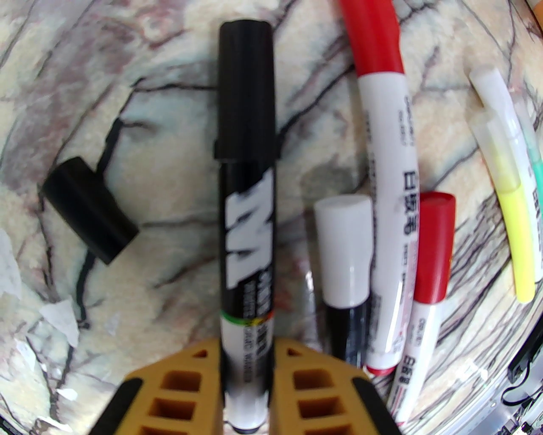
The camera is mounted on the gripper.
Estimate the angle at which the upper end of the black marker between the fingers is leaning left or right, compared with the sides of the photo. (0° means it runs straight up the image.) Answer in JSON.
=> {"direction": "none", "degrees": 0}
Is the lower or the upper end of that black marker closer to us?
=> upper
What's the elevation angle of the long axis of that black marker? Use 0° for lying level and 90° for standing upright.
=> 2 degrees
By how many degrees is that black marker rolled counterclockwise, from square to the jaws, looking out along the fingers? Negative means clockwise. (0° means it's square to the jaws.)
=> 1
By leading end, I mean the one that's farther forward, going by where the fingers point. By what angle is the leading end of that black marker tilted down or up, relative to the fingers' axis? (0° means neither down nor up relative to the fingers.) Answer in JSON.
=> {"direction": "up", "degrees": 73}
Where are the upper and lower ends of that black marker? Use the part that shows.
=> <246, 20> and <249, 433>
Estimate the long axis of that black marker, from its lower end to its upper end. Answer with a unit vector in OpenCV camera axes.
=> [0.01, -0.98, -0.20]
